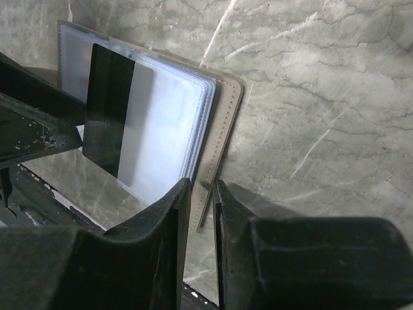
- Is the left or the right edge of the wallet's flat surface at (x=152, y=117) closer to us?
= the right edge
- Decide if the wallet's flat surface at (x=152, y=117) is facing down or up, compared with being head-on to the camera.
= down
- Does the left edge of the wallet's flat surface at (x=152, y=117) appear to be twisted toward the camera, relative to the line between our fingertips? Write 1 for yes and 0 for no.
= 0
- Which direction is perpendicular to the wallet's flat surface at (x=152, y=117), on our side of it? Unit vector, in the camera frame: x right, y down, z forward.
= [-0.55, 0.26, -0.79]
